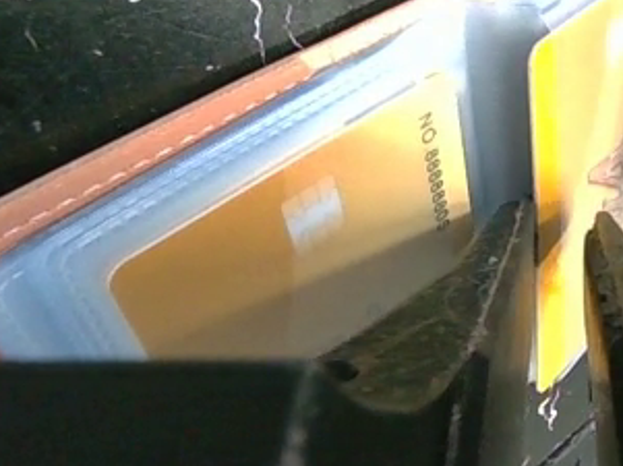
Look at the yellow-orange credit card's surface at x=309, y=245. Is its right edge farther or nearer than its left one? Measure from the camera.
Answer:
farther
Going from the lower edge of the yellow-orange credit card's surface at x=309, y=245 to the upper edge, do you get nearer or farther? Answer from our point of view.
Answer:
nearer
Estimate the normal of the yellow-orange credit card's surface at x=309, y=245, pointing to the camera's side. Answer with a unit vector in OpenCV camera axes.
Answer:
[0.54, 0.45, -0.71]
